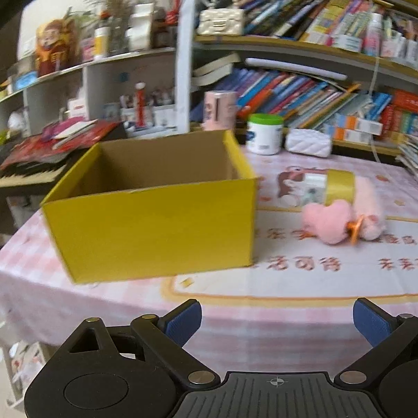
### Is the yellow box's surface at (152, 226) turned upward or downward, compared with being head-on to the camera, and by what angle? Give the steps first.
Normal (right, down, forward): [0.09, 0.51, -0.85]
Result: 35° downward

